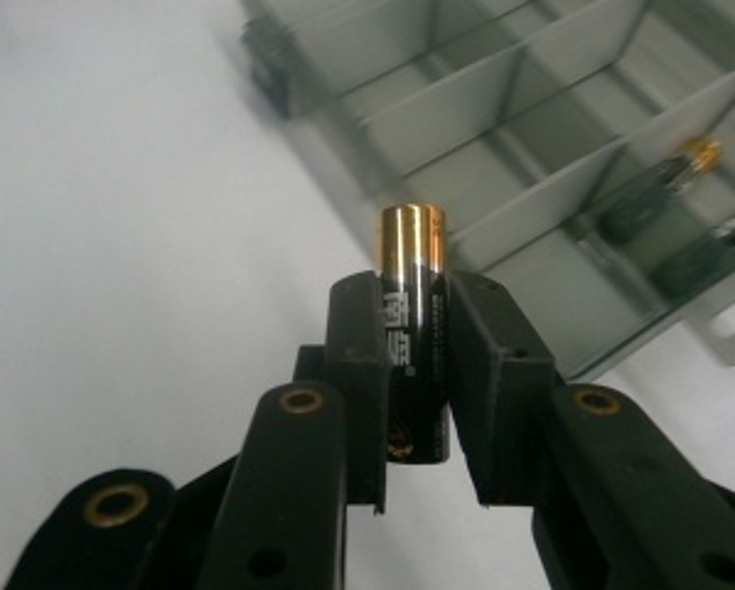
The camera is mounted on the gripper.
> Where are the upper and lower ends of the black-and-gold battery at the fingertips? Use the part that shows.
412,204 and 423,463
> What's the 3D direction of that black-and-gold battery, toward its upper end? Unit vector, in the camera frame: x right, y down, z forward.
(-0.03, -0.99, 0.11)
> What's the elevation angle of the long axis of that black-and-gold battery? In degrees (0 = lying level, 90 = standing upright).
16 degrees.
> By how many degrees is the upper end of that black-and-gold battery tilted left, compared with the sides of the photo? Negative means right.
2
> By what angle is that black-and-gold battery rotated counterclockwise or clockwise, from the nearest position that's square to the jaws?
2 degrees counterclockwise.
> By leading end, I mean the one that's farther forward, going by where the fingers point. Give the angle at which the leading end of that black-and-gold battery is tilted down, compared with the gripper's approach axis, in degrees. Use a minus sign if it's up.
-66
